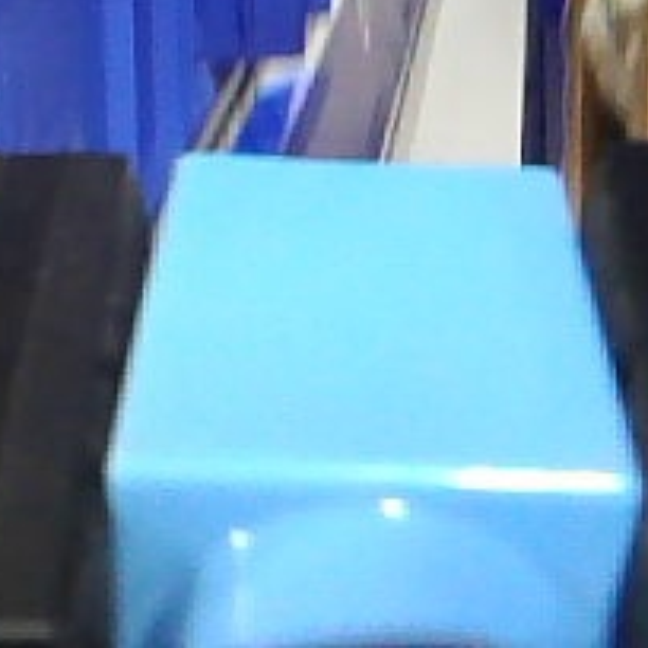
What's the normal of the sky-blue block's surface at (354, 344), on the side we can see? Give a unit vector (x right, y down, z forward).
(0.06, -0.80, -0.59)

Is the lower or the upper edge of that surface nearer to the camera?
lower

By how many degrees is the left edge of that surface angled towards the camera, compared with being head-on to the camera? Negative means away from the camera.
7

